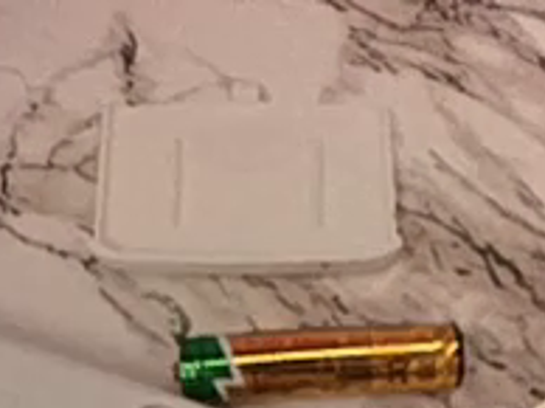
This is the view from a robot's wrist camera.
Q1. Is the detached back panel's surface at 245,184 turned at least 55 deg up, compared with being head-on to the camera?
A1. nope

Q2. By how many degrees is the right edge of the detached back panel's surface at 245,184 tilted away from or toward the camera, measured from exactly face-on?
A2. 3 deg toward the camera

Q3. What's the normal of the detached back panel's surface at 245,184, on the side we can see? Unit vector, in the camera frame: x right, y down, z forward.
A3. x=-0.02, y=-0.53, z=-0.85

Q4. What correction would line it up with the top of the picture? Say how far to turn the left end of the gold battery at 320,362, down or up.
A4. turn it 3 deg up

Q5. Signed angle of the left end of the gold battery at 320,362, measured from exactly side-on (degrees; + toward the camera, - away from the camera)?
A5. 7

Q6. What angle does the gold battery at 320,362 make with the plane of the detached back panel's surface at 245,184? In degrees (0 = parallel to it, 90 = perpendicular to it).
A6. 4 deg

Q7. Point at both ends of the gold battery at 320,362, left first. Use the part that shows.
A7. 175,372 and 465,357

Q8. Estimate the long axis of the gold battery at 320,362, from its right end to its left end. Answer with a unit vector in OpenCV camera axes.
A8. x=-0.99, y=0.06, z=-0.09

